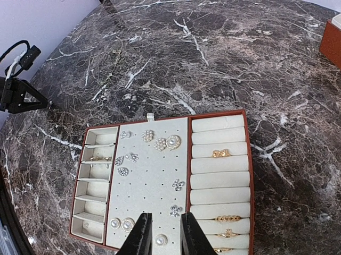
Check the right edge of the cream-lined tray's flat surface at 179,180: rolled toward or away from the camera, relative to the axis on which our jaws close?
Toward

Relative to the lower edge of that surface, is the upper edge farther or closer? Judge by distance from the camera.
Farther

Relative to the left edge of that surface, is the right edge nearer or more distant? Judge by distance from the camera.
Nearer

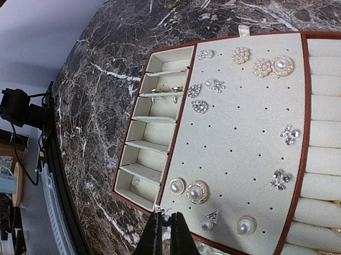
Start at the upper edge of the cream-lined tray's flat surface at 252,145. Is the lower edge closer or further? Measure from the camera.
Closer

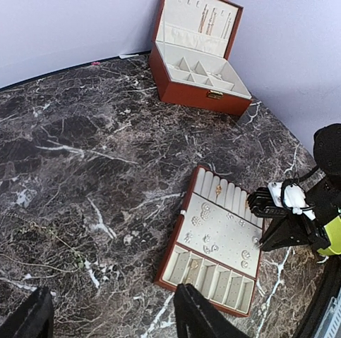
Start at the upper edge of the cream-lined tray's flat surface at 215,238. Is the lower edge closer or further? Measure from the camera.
Closer

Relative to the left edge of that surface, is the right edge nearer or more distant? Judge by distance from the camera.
More distant

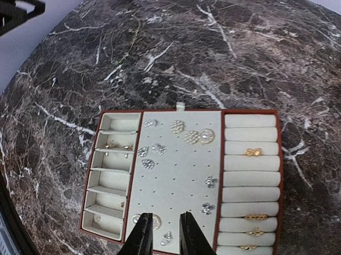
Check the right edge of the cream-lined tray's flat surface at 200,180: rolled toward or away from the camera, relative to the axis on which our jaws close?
Toward

